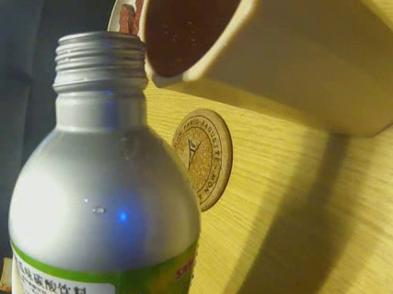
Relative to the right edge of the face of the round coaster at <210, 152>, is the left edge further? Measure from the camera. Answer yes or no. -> yes
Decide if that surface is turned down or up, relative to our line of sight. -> up
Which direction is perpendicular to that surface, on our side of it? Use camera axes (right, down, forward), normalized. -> [-0.81, -0.19, -0.56]
